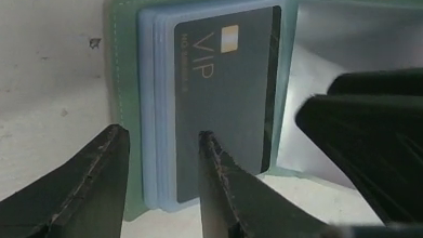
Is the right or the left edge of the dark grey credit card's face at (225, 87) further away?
right
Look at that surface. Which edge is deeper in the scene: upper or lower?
lower
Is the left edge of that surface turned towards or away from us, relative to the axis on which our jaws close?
towards
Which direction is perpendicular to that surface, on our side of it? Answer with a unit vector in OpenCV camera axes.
x=0.55, y=0.39, z=-0.74
